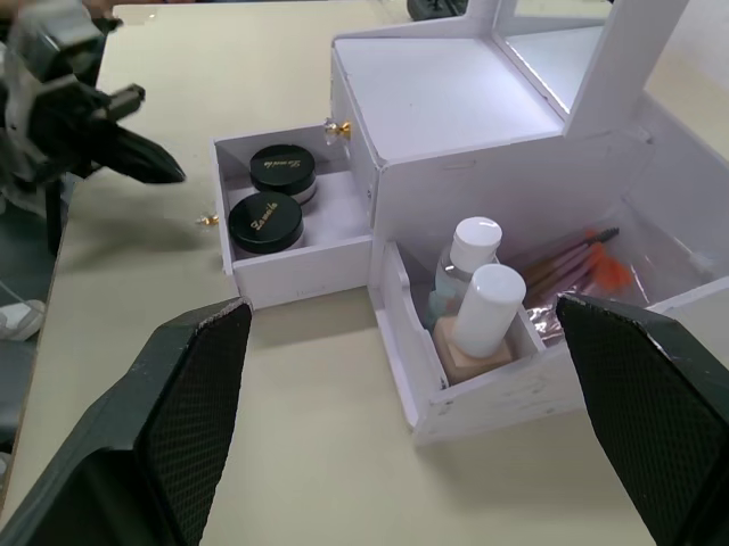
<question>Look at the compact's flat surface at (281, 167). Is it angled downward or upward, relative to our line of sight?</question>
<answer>Upward.</answer>
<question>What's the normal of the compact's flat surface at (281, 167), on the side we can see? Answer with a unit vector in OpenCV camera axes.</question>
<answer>(0.02, -0.60, -0.80)</answer>
